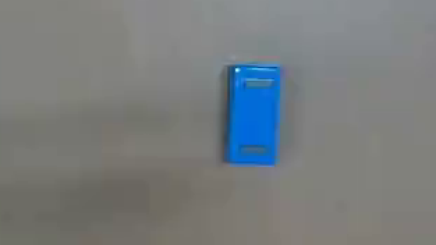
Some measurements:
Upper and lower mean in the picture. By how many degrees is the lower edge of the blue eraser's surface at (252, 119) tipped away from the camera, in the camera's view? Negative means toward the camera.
10
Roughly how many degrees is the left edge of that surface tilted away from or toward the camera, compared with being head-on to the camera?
7° toward.
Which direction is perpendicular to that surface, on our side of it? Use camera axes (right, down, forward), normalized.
[0.06, 0.18, -0.98]
